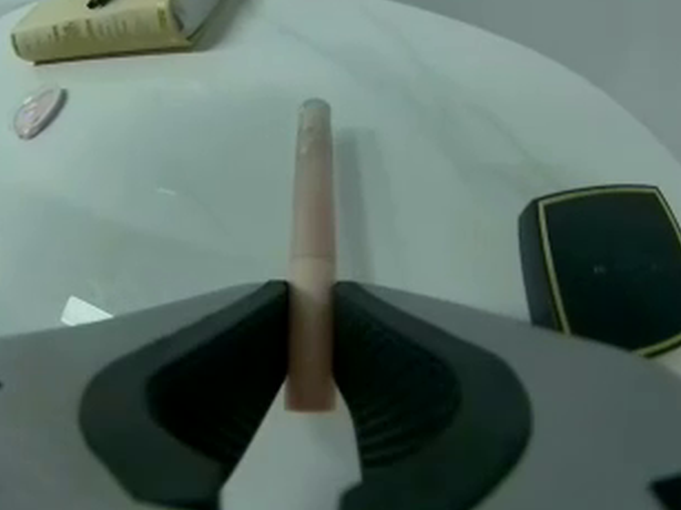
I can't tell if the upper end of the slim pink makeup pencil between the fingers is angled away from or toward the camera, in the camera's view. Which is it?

Away from the camera

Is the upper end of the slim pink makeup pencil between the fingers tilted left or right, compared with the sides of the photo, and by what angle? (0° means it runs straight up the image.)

Right by 1 degree

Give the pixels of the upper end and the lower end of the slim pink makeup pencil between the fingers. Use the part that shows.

(316,100) and (310,411)

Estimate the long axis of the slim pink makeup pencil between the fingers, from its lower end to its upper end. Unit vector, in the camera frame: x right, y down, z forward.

(-0.03, -0.91, 0.42)

